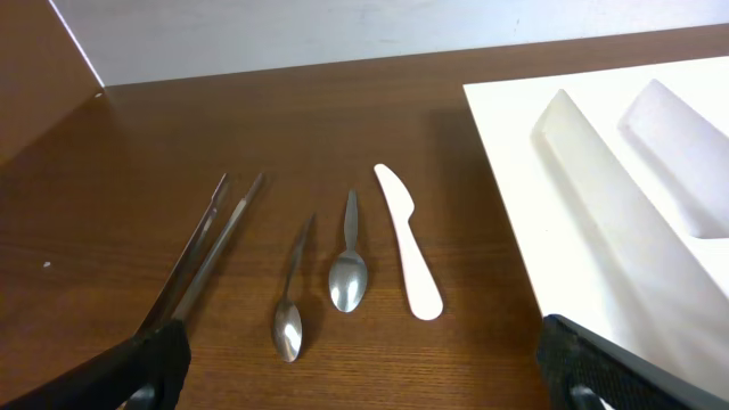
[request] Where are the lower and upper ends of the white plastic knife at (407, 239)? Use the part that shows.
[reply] (428, 320) and (386, 162)
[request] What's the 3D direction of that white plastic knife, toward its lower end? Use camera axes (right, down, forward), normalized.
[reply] [0.11, 0.68, -0.73]
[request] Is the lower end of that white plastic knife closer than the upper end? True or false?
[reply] True.
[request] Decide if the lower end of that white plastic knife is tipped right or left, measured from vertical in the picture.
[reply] Right.
